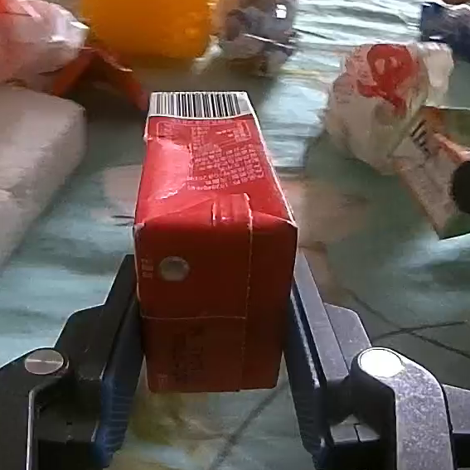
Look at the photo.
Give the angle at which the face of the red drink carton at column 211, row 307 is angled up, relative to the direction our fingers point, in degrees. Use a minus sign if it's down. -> -7
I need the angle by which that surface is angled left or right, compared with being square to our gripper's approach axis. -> 2 degrees right
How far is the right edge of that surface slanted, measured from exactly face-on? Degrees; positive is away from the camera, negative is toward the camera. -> 4
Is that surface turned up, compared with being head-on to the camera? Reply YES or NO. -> NO
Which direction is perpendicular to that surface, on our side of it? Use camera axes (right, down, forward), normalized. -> [0.09, 0.54, -0.83]
